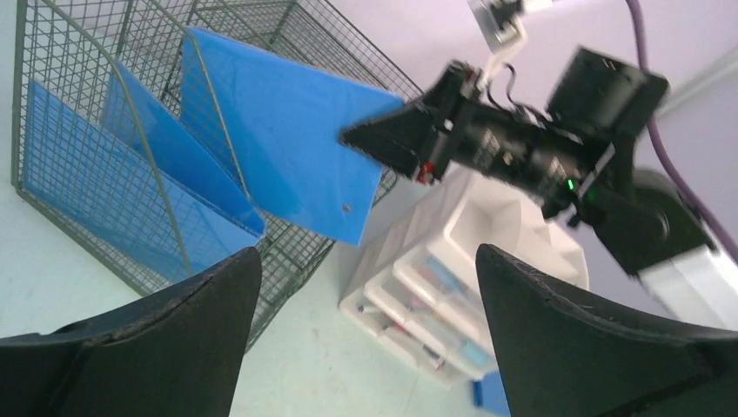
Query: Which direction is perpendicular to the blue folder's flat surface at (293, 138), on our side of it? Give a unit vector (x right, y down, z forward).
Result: [-0.27, 0.40, -0.88]
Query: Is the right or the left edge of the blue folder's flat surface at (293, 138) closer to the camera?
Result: The right edge
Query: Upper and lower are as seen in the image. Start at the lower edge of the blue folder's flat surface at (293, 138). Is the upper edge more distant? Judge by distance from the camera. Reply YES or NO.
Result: NO
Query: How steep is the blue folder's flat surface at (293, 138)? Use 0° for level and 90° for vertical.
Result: 80 deg
